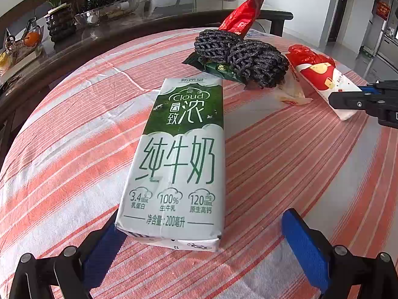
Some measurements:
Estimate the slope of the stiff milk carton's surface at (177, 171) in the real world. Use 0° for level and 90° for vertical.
5 deg

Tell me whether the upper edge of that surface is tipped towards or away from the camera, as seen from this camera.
away from the camera

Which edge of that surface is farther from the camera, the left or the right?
the left edge

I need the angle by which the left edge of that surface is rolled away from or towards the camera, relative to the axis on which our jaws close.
5 deg away from the camera

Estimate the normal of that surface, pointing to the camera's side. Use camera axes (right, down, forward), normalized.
(-0.10, -0.62, -0.78)

